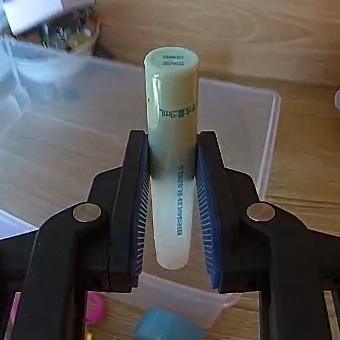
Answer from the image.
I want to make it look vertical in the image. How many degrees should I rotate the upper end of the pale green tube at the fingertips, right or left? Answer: Turn it 1° left.
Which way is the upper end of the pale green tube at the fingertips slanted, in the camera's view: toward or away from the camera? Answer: Toward.
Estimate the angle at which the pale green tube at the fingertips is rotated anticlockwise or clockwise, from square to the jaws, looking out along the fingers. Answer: 0°.
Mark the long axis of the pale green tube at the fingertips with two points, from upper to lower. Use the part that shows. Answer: (174, 47) and (170, 269)
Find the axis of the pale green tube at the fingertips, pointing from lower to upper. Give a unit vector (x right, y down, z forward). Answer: (0.01, -0.80, -0.60)
